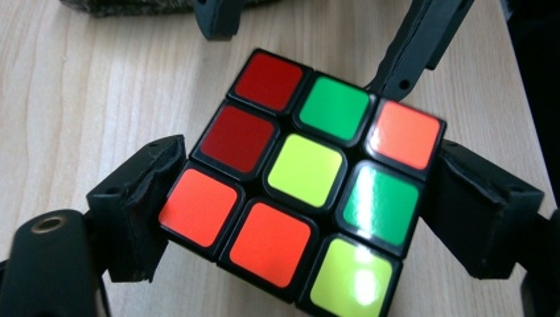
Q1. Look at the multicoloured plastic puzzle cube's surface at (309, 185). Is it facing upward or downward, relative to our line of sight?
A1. up

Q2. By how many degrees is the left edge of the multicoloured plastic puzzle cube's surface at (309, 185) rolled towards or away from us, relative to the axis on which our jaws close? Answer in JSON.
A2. {"direction": "away", "degrees": 2}

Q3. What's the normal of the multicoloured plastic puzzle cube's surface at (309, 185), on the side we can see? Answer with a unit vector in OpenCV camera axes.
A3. (-0.04, -0.32, -0.95)

